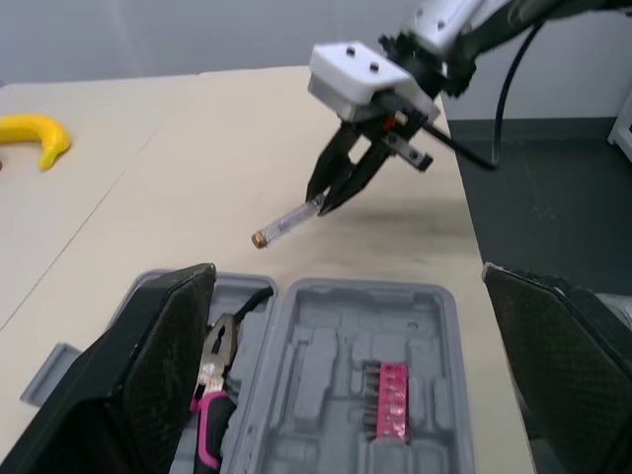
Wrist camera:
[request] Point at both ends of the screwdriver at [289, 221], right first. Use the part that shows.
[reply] [326, 198] and [253, 244]
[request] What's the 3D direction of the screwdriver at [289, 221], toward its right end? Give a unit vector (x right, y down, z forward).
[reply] (0.84, -0.53, 0.10)
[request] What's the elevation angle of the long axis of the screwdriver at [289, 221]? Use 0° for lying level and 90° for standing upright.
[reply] 12 deg.
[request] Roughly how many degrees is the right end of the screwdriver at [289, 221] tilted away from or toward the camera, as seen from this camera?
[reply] 4 deg away.
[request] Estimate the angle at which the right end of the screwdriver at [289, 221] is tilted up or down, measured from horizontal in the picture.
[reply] 32 deg up.
